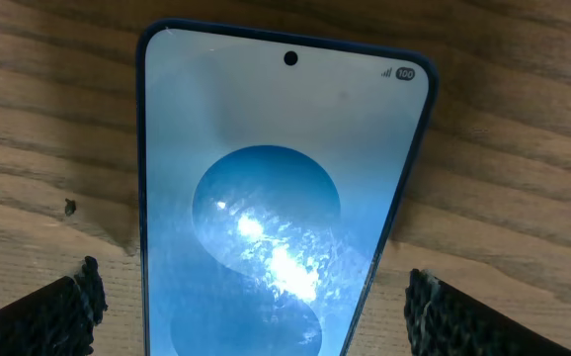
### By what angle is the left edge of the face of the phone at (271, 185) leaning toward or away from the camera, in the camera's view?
toward the camera by 2 degrees

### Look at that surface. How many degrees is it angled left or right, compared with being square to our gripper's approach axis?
left by 1 degree

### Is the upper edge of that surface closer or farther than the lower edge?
closer

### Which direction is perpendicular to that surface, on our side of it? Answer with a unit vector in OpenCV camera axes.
(0.07, 0.40, -0.91)

